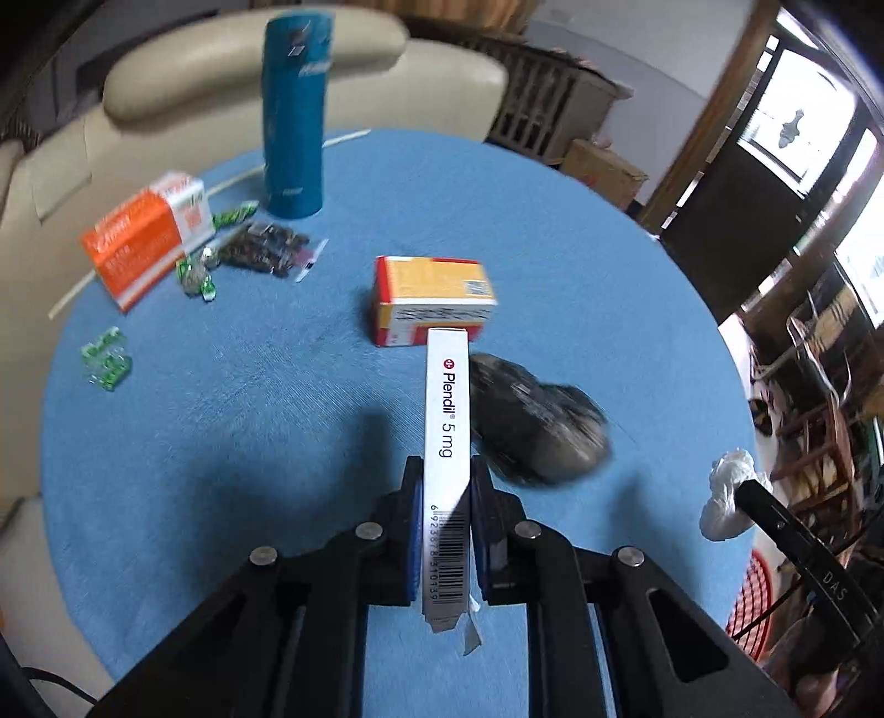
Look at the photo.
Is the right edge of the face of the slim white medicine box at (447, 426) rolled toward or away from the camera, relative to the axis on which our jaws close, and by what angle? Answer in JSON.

{"direction": "away", "degrees": 6}

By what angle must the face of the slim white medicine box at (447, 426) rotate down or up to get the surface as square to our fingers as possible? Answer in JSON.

{"turn": "down", "degrees": 36}

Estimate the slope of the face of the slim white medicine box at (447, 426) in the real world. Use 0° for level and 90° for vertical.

11°

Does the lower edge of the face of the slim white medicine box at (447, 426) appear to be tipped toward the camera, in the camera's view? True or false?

true

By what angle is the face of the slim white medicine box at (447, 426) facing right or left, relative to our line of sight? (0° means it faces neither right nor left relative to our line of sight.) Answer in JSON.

{"direction": "right", "degrees": 8}

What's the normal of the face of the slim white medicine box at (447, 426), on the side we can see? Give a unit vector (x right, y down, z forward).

(0.13, -0.40, -0.91)

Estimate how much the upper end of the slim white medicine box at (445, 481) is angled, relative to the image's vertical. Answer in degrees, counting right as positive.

0

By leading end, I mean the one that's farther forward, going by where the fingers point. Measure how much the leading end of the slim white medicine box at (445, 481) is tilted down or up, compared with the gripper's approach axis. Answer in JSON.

{"direction": "up", "degrees": 56}

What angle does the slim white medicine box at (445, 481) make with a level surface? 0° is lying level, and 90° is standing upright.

11°

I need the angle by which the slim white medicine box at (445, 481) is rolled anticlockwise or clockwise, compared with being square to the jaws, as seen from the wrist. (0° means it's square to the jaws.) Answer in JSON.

{"direction": "none", "degrees": 0}

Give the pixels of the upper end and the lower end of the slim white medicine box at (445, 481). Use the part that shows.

(444, 327) and (446, 632)

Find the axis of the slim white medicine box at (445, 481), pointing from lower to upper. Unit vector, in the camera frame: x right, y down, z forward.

(0.00, -0.93, 0.38)

